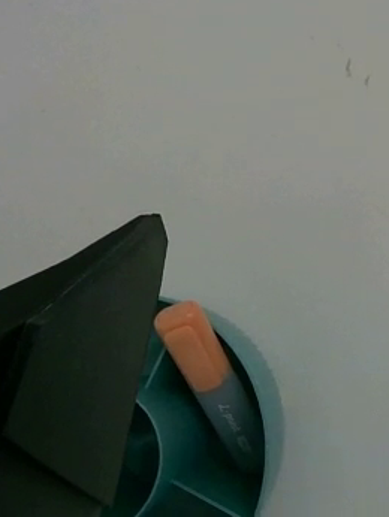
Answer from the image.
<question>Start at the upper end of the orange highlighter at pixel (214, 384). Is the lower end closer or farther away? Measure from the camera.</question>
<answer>Farther away.</answer>
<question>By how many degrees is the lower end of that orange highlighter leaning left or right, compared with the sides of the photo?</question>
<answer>Right by 28°.</answer>
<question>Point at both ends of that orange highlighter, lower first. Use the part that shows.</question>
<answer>(260, 469) and (172, 304)</answer>
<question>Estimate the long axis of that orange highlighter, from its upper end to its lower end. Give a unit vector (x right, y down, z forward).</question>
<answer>(0.41, 0.82, 0.40)</answer>
